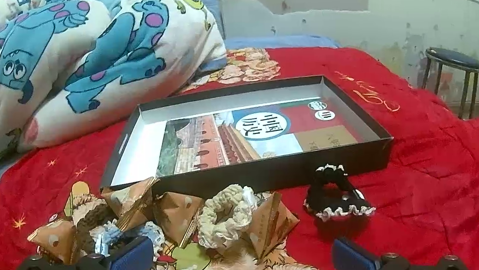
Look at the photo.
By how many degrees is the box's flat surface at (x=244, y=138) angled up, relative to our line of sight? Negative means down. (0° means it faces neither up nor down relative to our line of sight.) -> 57
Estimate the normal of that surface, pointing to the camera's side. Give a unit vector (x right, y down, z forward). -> (-0.13, -0.84, -0.52)
